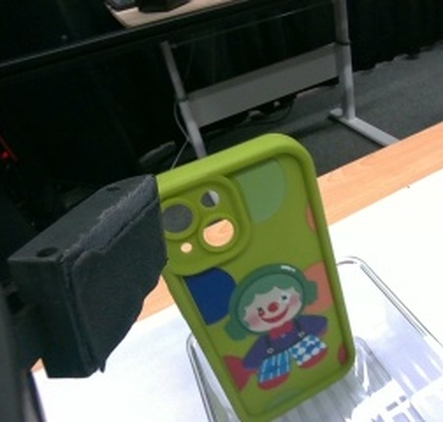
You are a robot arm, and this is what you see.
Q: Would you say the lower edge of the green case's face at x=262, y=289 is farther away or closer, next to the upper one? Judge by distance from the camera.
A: farther away
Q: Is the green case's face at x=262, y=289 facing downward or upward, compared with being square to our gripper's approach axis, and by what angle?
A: 7 deg downward
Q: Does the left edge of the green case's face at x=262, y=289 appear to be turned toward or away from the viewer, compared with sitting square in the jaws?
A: toward the viewer
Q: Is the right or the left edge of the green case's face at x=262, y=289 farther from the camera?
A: the right edge
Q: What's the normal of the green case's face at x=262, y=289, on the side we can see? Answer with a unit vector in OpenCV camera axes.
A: [0.23, 0.37, -0.90]
